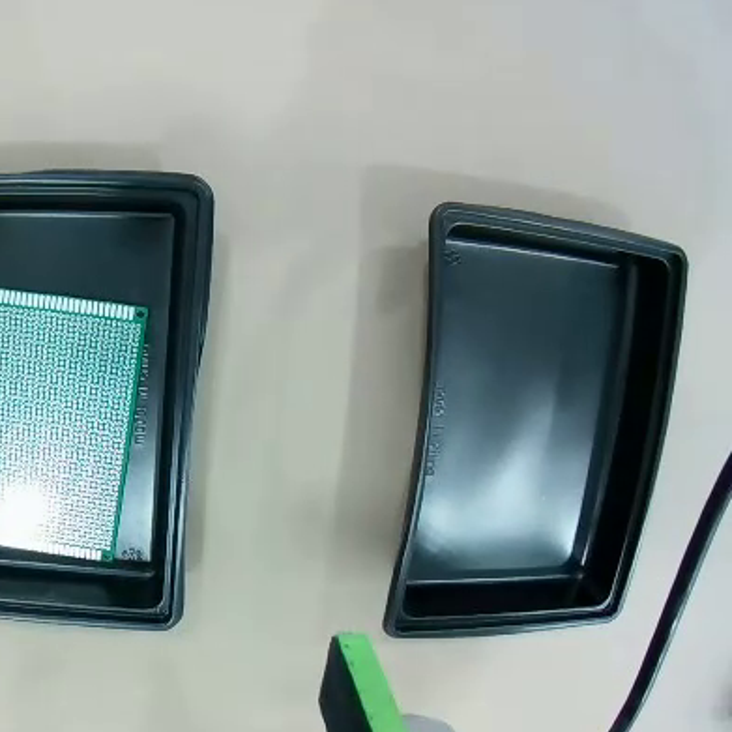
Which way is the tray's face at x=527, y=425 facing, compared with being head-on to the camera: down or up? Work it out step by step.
Normal (right, down, forward): [0.28, 0.19, -0.94]
Result: Down

